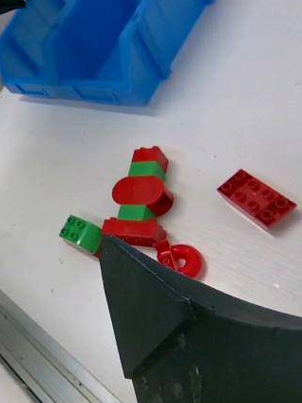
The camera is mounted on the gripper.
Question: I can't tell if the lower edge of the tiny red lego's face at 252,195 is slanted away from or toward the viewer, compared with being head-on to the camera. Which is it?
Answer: Toward the viewer

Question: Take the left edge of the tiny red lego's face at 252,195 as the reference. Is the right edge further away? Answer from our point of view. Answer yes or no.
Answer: No

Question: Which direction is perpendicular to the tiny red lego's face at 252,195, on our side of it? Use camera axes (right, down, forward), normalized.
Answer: [-0.40, -0.42, -0.82]

